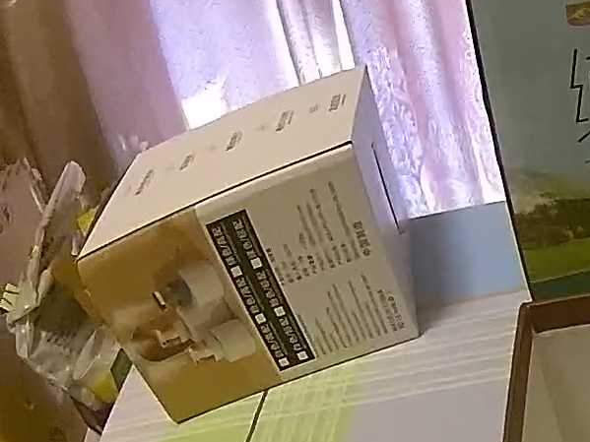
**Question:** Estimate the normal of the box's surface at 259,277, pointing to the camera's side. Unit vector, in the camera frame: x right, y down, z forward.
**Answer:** (-0.09, 0.49, -0.87)

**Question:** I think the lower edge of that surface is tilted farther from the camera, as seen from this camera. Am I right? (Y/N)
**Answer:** Y

